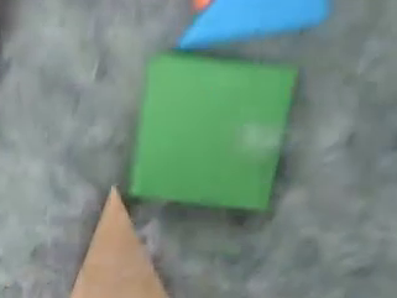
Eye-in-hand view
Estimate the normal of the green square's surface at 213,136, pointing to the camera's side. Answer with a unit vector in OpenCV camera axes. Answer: (0.27, 0.10, -0.96)
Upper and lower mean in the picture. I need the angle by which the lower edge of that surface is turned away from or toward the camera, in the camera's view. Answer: 5 deg away.
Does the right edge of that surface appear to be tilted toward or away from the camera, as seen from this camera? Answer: Away.
